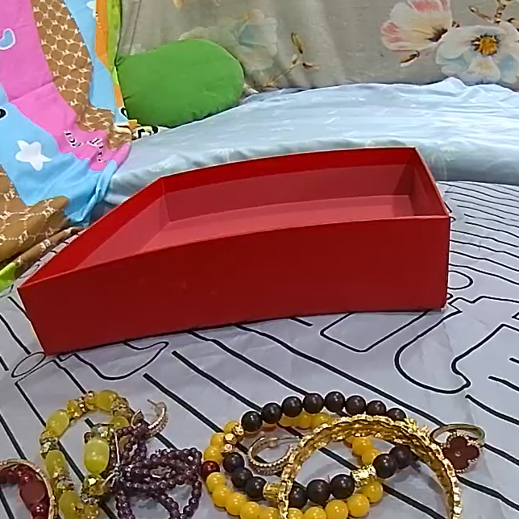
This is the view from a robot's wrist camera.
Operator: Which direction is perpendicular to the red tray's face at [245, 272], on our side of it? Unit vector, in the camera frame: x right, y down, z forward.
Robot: x=-0.17, y=0.41, z=-0.90
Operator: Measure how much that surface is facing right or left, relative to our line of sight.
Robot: left by 12°
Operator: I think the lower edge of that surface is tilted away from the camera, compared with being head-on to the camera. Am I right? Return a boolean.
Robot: true
